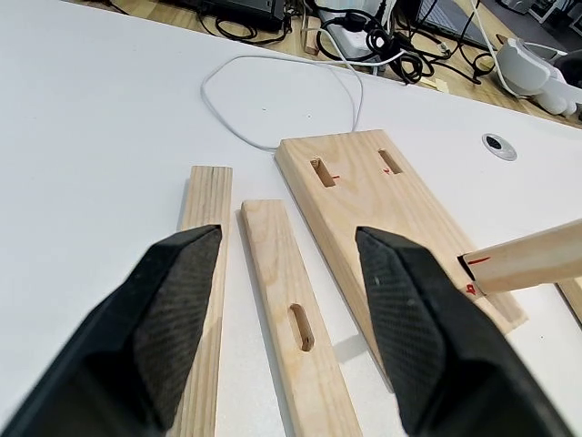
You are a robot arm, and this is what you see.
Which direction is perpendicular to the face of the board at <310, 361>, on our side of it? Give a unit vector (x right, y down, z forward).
(0.27, -0.49, -0.83)
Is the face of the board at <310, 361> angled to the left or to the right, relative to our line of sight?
Right.
